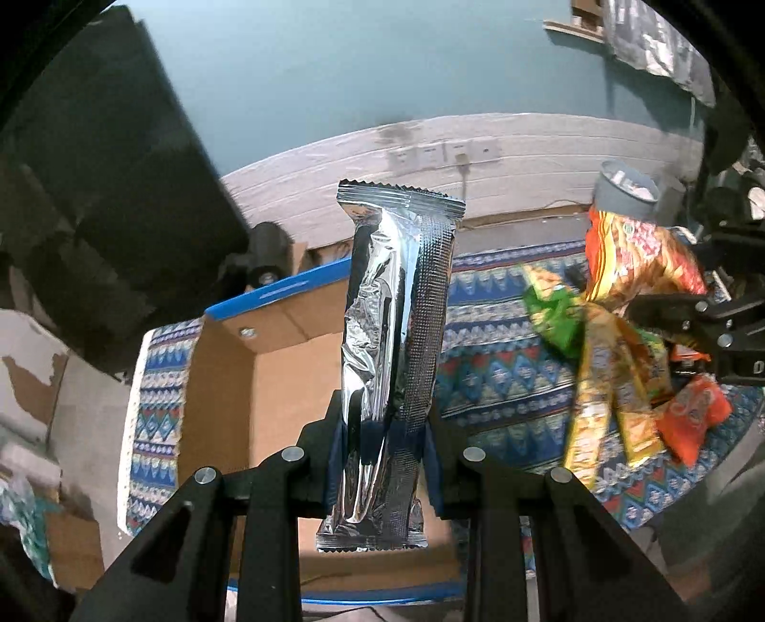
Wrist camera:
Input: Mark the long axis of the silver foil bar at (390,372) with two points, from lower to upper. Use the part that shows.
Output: (370,557) and (406,183)
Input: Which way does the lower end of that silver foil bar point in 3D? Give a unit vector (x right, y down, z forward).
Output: x=-0.09, y=1.00, z=0.01
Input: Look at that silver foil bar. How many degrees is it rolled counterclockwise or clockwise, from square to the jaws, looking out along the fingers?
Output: Clockwise by 5 degrees.
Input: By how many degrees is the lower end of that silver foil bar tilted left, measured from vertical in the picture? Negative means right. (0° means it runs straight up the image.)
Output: 6
